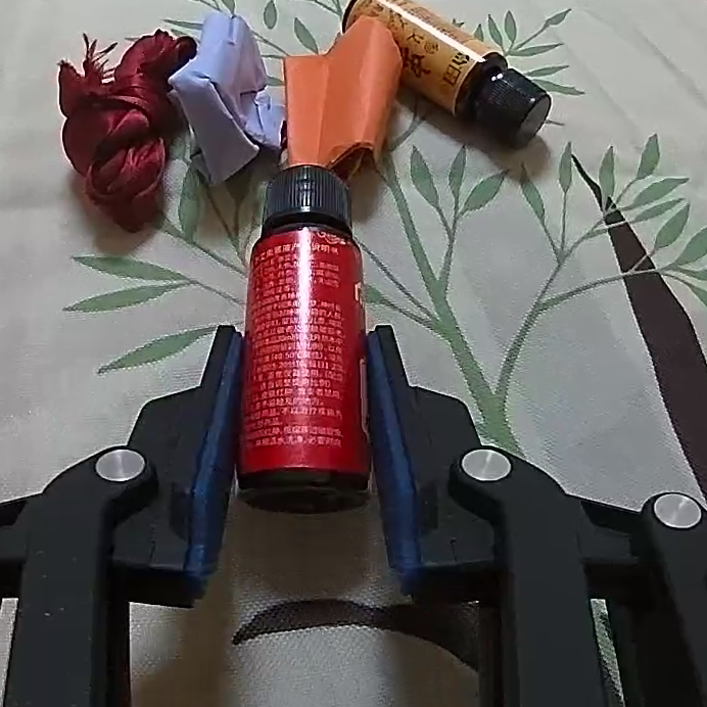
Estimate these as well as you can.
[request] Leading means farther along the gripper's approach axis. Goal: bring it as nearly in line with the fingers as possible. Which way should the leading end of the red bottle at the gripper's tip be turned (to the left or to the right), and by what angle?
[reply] turn it 3° left
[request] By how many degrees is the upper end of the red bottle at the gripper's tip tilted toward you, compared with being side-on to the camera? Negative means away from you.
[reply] -30
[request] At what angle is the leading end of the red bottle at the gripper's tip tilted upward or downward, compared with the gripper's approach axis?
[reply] 34° up
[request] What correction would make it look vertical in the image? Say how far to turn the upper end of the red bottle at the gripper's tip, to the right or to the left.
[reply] turn it 2° left
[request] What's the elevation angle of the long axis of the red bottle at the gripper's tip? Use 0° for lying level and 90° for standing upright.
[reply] 1°
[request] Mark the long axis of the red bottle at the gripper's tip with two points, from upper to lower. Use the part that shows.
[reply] x=311, y=165 and x=298, y=512
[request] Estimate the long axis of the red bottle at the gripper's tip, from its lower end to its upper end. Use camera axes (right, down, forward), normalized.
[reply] (-0.01, -0.90, 0.44)
